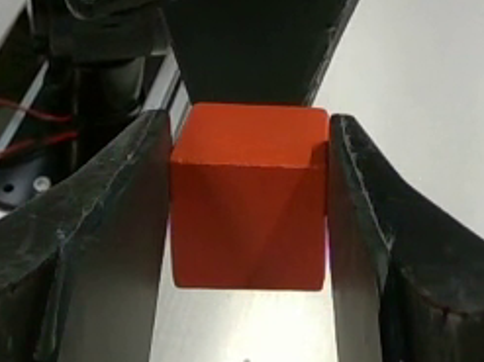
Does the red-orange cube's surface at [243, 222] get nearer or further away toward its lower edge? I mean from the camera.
further away
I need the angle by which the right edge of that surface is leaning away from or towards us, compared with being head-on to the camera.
5° towards us
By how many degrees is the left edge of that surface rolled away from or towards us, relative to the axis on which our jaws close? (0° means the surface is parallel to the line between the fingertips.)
2° away from us
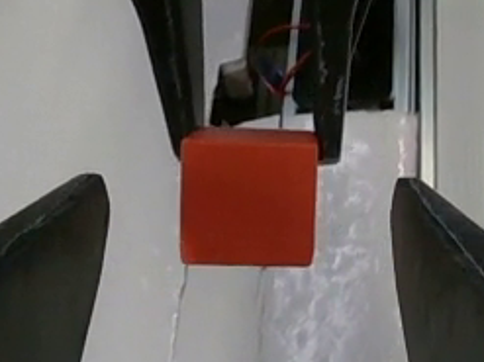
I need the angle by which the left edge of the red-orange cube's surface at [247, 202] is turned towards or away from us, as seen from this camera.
4° away from us
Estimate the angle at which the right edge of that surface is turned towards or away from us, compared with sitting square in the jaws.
1° towards us
